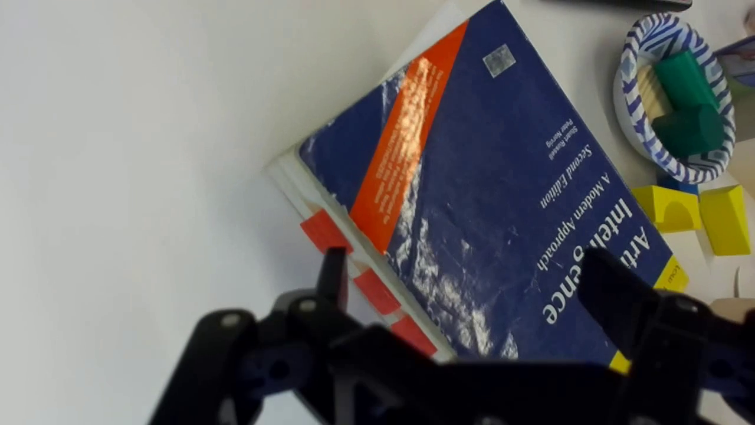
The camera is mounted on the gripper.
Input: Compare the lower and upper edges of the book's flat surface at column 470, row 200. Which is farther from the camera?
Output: The upper edge
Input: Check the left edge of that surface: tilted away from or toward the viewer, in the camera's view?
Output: Toward the viewer
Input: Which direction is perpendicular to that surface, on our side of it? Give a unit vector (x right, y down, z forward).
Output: (0.45, -0.16, -0.88)
